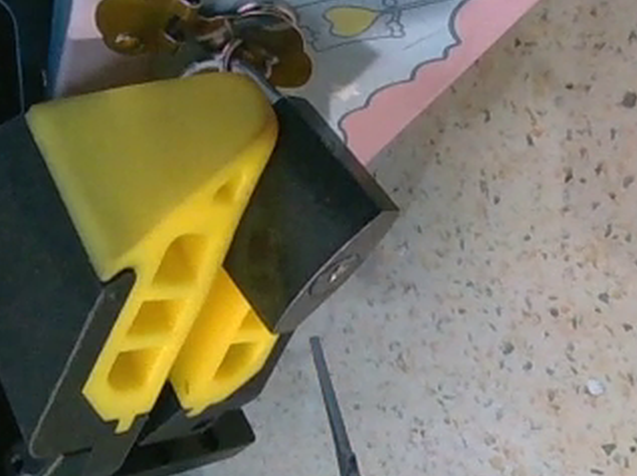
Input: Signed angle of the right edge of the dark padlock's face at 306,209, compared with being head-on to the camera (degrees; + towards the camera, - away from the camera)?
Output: 33
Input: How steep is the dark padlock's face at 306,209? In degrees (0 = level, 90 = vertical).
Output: 33°
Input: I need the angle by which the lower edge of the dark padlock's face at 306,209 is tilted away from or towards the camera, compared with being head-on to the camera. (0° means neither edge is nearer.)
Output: 5° towards
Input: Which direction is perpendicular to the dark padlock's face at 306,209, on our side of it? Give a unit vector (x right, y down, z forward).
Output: x=-0.53, y=-0.05, z=-0.84
